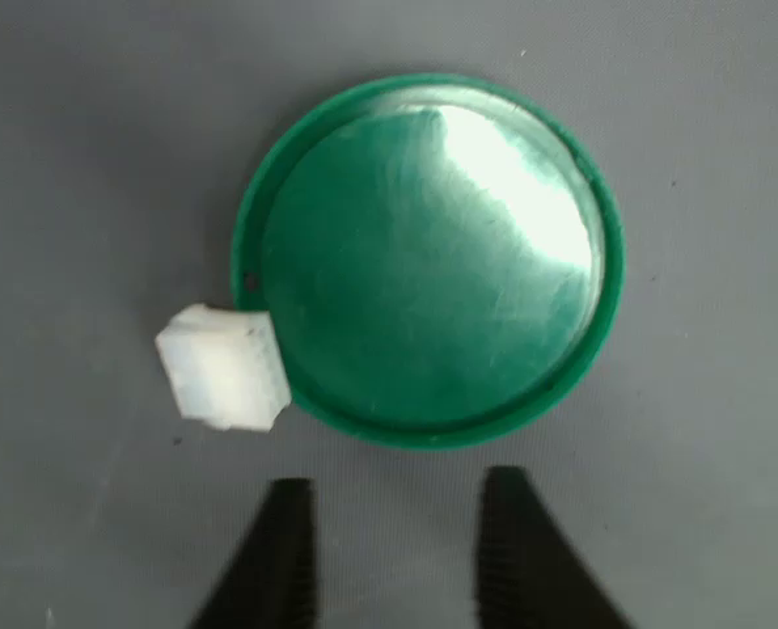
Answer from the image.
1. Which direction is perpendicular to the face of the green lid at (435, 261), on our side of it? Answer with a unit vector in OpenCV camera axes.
x=0.01, y=0.34, z=-0.94
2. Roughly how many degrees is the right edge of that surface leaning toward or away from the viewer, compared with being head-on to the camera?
4 degrees away
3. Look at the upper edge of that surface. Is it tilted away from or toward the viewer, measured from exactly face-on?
toward
